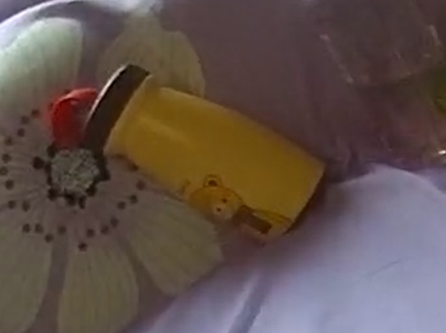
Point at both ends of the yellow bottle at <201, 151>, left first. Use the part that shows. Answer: <97, 96> and <302, 211>
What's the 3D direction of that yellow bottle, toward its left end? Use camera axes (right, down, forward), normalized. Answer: x=-0.85, y=-0.53, z=0.06
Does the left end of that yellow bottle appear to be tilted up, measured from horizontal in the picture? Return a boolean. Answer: true
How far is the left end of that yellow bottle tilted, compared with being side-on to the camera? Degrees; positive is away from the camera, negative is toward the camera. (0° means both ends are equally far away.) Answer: 5
